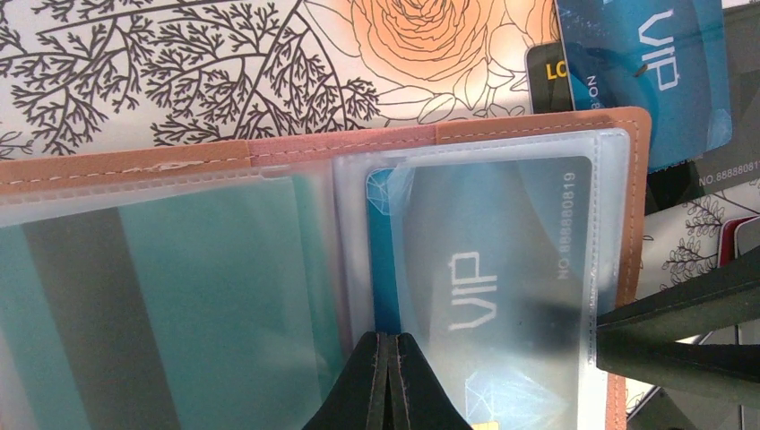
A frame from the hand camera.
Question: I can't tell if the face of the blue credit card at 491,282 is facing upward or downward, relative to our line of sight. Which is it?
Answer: Down

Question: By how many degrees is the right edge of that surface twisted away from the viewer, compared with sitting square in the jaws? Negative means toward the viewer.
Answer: 10

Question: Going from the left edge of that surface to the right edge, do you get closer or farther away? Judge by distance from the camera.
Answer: Farther away

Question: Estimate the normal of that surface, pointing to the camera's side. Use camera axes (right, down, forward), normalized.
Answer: x=0.14, y=0.21, z=-0.97

